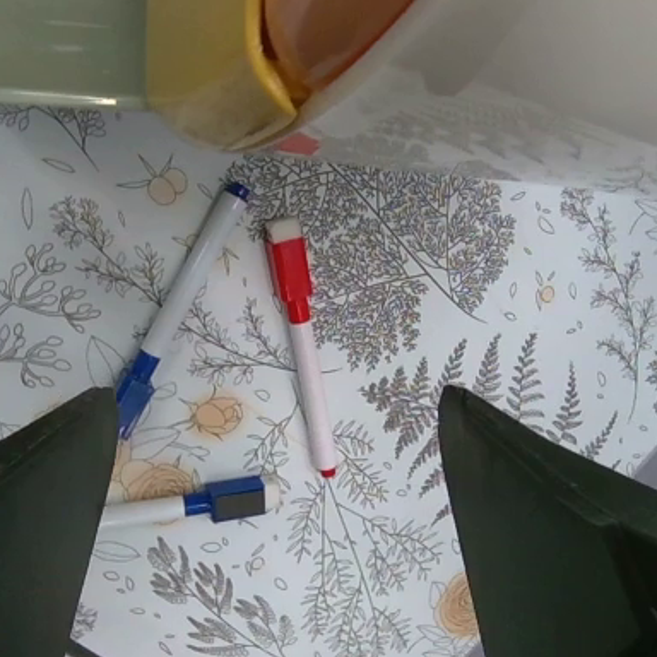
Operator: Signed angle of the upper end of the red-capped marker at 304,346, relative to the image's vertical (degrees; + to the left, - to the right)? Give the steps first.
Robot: Ends: upper 282,218; lower 327,477
Result: 10
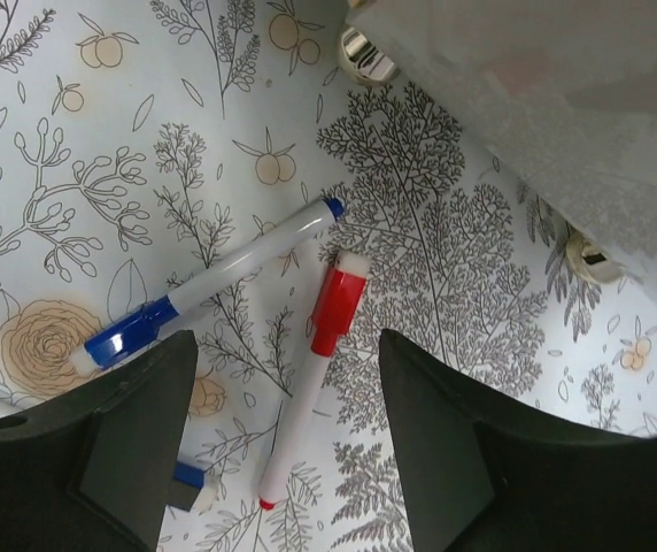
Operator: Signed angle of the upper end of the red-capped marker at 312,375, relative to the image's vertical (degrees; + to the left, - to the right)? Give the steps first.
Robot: Ends: upper 353,253; lower 265,509
Result: -19
